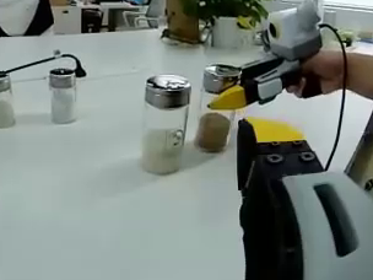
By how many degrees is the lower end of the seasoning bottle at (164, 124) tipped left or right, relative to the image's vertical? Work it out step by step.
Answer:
Ends: lower (158, 173); upper (168, 75)
Result: 6° left
